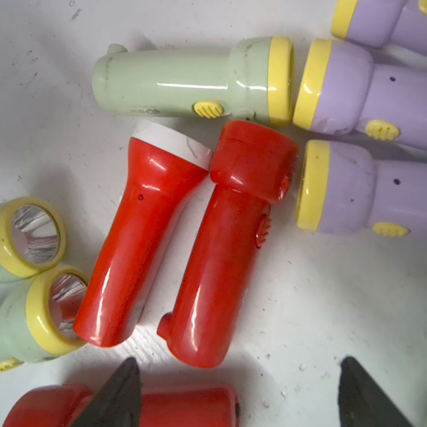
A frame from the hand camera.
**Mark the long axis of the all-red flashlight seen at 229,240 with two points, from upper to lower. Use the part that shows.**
264,127 and 189,364

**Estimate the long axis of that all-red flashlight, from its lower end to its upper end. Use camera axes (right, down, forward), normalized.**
(0.32, -0.94, -0.09)

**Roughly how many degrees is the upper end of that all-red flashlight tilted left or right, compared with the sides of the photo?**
18 degrees right.

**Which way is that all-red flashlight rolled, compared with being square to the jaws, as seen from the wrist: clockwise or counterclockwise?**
Clockwise.

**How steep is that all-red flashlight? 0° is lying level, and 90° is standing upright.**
5 degrees.

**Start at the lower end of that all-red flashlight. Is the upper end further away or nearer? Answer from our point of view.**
Nearer.

